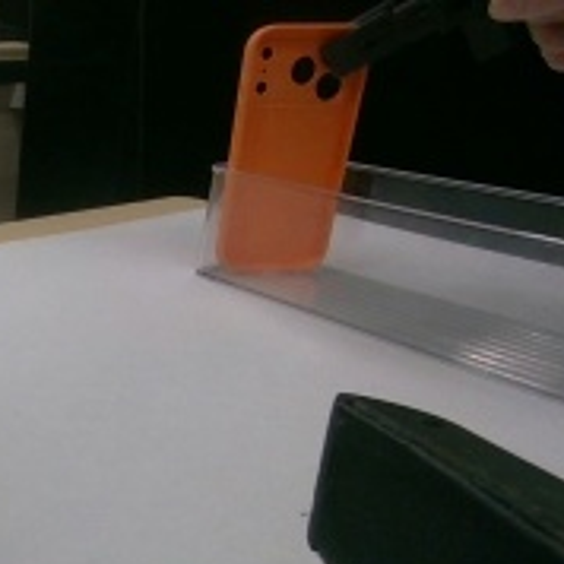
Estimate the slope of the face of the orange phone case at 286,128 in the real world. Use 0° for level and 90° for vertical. 84 deg
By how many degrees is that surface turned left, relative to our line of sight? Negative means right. -21
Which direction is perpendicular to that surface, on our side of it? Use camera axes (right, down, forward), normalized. (0.36, 0.26, -0.90)
